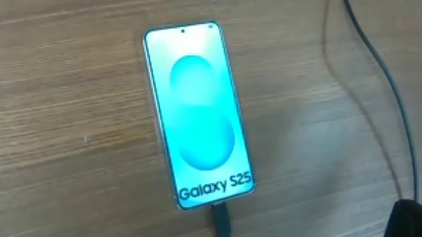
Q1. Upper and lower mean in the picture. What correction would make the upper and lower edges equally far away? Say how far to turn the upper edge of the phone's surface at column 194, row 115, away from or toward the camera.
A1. turn it toward the camera by 5 degrees

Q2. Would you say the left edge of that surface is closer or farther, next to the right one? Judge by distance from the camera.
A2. closer

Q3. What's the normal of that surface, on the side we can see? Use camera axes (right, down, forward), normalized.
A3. [0.37, -0.07, -0.92]

